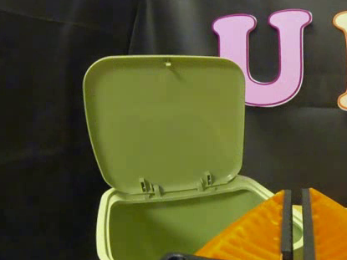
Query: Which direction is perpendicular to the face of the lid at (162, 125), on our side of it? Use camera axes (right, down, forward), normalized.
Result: (0.20, 0.31, -0.93)
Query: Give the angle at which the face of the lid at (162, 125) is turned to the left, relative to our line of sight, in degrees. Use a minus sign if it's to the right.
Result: -10
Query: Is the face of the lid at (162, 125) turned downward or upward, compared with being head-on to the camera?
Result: down
